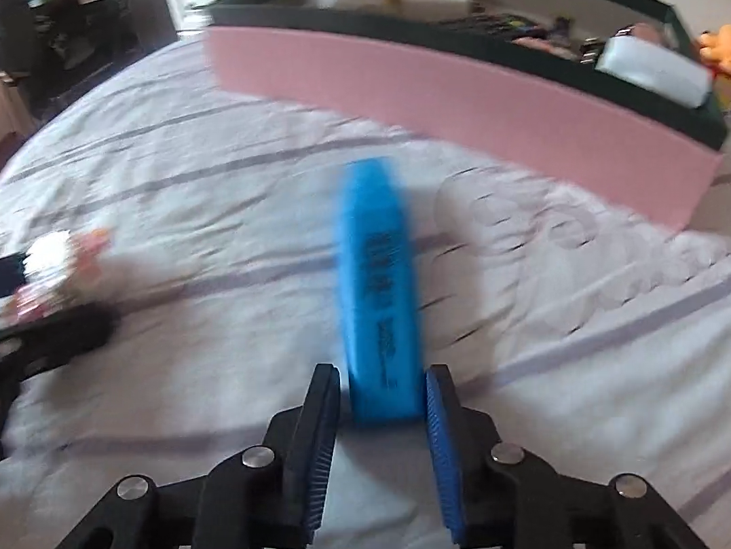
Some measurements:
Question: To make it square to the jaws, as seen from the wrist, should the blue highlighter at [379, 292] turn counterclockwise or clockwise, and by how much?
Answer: turn it CW by 6°

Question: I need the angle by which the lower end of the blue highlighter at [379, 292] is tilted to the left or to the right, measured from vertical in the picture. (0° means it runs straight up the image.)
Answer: right by 5°

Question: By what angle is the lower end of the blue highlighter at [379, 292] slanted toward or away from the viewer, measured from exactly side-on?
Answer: toward by 26°

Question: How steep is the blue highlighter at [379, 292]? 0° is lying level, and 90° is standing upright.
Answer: 9°

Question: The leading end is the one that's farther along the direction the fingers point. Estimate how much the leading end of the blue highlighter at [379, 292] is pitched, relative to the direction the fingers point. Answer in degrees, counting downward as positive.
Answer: -49

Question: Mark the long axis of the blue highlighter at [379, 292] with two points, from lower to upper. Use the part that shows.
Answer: [390, 426] and [368, 158]

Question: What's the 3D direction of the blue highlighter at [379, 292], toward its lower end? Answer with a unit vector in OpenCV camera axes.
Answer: [0.06, 0.89, -0.44]

